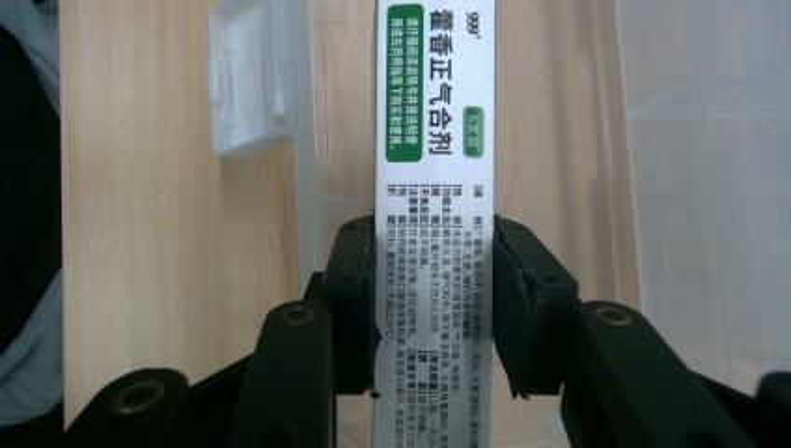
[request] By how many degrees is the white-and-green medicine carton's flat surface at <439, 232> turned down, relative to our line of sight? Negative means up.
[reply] 1
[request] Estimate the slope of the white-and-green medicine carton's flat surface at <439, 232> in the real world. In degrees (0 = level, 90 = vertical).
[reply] 7 deg
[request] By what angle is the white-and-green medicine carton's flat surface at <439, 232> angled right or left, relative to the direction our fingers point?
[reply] Left by 1 deg
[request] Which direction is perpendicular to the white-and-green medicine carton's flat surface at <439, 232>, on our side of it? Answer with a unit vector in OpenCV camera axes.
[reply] [0.00, 0.00, -1.00]
